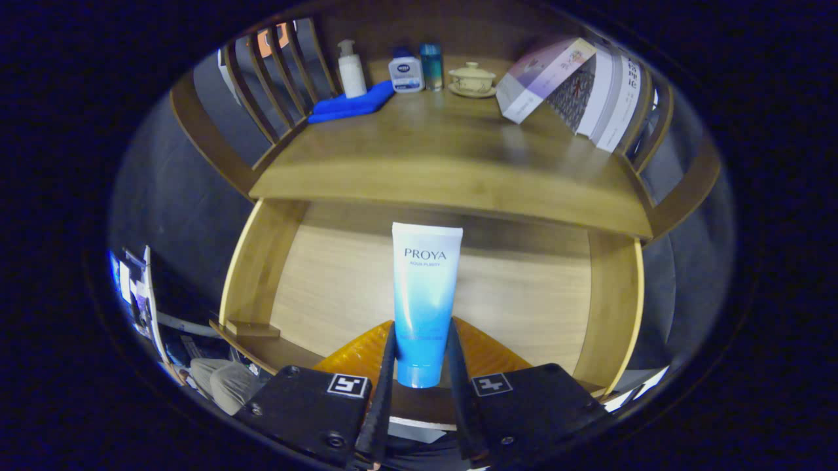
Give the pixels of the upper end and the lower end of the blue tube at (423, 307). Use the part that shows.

(429, 223) and (418, 388)

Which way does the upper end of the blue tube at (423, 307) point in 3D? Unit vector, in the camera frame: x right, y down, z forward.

x=0.05, y=-1.00, z=-0.01

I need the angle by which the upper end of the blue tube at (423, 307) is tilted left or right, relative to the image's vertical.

right by 4 degrees

